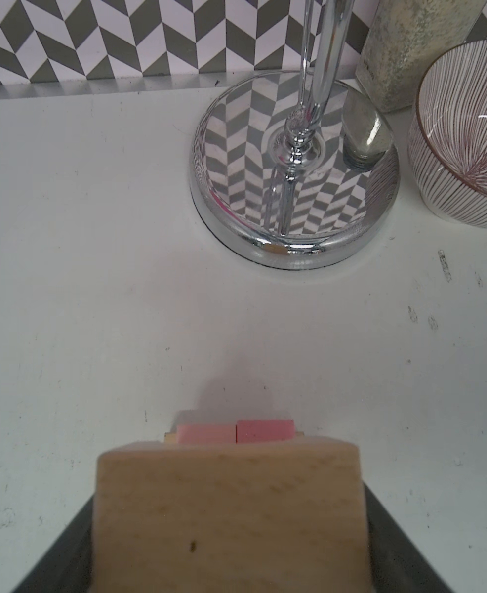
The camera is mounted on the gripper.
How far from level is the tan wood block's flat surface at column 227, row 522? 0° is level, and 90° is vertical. 8 degrees.
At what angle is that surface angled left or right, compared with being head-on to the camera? 0 degrees.
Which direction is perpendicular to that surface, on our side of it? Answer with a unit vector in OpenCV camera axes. (0.06, -0.27, -0.96)
